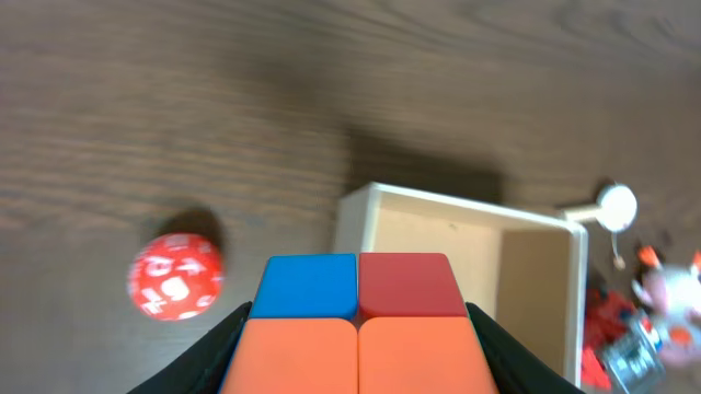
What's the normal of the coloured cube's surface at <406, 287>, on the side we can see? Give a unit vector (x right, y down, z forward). x=0.02, y=-0.87, z=-0.49
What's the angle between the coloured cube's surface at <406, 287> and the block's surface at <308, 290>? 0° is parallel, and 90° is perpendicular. 3°
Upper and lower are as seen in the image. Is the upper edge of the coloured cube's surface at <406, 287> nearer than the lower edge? no
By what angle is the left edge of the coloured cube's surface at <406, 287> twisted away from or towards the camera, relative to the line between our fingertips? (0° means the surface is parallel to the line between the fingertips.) 0°
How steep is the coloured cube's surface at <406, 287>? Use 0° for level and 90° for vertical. 55°
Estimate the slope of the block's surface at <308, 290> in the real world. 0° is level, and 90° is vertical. 55°
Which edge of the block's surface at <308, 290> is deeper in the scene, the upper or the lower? the upper edge
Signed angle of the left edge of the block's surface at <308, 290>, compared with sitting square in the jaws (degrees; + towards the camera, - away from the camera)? -2
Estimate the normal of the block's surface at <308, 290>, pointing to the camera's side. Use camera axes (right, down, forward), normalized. x=-0.03, y=-0.87, z=-0.50
